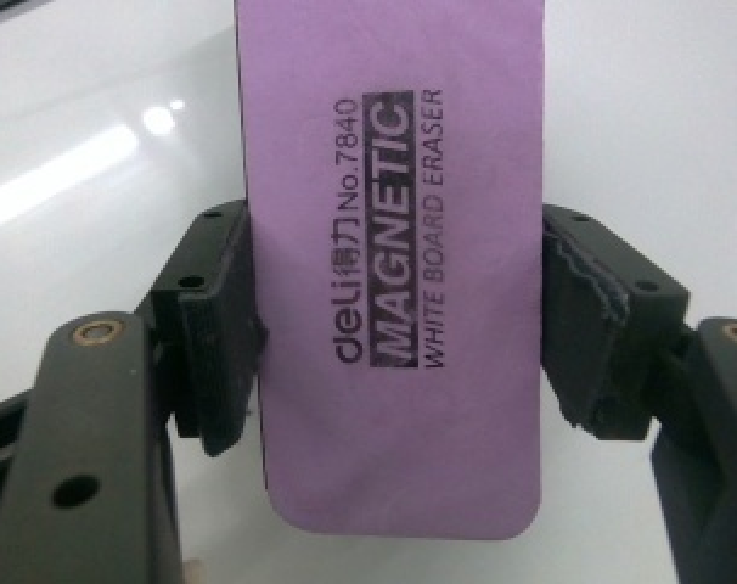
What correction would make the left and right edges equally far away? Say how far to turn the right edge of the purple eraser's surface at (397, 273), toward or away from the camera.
Turn it away from the camera by 1 degree
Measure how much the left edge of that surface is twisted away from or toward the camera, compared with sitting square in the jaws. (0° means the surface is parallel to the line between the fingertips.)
Away by 5 degrees
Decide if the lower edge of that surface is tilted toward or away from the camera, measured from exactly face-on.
Away
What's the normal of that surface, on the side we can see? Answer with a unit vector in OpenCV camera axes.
[-0.07, 0.18, -0.98]
